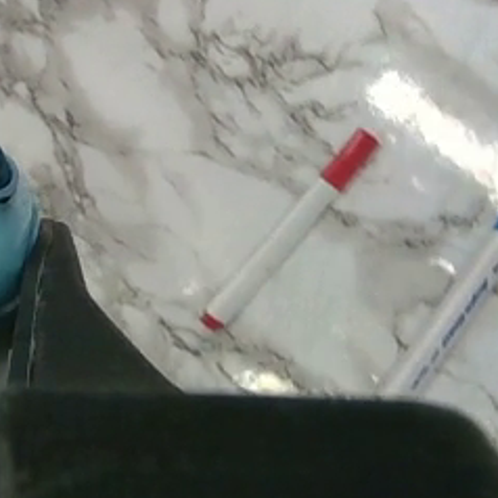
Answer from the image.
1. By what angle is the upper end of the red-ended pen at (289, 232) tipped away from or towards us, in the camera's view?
5° towards us
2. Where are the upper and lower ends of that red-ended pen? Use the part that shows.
(371, 134) and (208, 327)
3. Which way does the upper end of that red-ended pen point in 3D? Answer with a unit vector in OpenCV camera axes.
x=0.63, y=-0.76, z=-0.13
